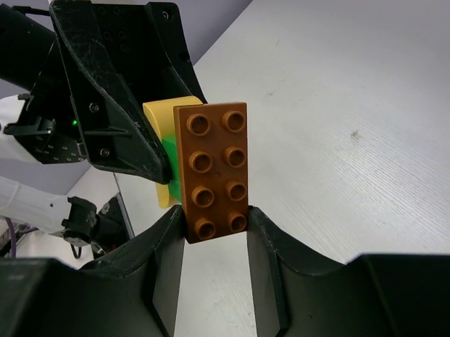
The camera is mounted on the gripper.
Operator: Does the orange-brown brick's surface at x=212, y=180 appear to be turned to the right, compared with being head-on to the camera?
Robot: yes
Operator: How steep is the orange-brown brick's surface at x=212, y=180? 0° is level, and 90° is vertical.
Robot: 58 degrees
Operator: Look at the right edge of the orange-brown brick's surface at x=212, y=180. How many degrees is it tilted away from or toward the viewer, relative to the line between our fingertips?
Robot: away from the viewer by 14 degrees
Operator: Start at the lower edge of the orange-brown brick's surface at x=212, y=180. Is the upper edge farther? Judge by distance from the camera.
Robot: no
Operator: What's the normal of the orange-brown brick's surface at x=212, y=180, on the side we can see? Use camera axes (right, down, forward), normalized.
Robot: [0.26, 0.11, -0.96]
